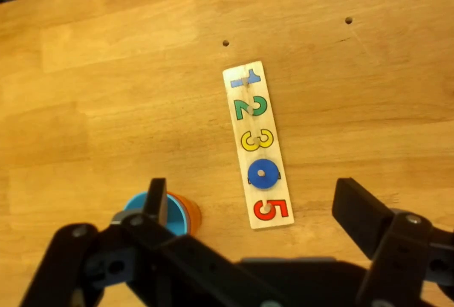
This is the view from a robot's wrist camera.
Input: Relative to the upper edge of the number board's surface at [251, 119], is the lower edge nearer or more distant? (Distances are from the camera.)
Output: nearer
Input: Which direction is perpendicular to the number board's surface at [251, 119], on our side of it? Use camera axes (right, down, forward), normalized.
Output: (-0.15, -0.09, -0.98)
